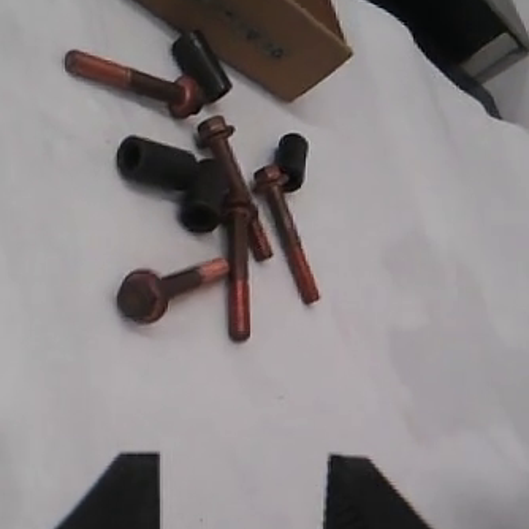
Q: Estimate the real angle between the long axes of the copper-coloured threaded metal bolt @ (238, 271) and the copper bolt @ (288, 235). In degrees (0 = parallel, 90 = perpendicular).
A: 27 deg
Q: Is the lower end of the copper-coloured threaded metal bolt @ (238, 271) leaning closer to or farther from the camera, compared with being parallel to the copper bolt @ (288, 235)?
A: closer
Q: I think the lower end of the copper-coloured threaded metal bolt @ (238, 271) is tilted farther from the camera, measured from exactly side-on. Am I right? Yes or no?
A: no
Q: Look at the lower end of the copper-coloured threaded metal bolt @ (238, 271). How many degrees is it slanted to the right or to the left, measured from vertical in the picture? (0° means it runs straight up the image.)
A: right by 1 deg
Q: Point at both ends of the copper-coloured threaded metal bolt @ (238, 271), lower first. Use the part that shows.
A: (240, 341) and (237, 200)
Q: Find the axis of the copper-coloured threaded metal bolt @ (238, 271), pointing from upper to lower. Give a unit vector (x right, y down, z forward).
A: (0.04, 0.85, -0.53)
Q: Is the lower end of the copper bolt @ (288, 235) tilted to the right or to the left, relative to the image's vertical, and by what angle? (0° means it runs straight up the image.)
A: right by 20 deg
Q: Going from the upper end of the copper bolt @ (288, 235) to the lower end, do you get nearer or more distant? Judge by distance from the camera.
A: nearer
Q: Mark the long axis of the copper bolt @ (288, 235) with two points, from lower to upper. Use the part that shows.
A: (312, 302) and (264, 167)
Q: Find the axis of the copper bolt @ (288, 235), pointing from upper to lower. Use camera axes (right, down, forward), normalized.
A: (0.33, 0.93, -0.17)
